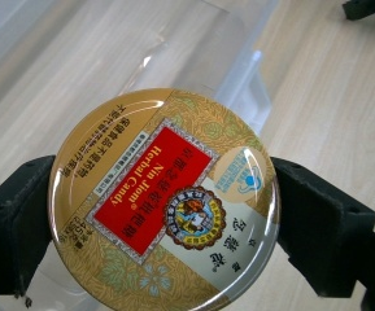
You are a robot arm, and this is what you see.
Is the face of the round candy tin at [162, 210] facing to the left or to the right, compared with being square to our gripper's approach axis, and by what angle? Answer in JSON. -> {"direction": "left", "degrees": 1}
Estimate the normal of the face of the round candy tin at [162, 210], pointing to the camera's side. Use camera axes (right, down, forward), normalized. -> [0.17, -0.20, -0.96]
